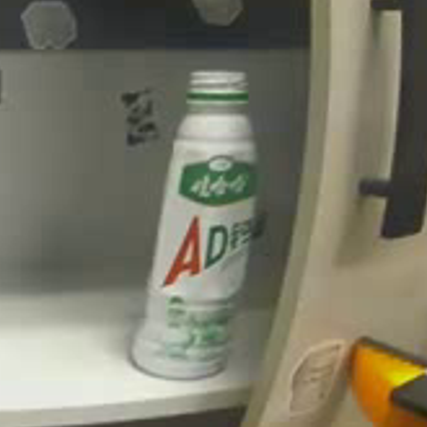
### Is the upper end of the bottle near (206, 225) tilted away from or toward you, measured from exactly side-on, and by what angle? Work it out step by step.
Ends: upper (220, 70); lower (174, 378)
Axis, lower to upper (right, down, forward): [0.10, -0.98, -0.20]
Result: 13 degrees toward.

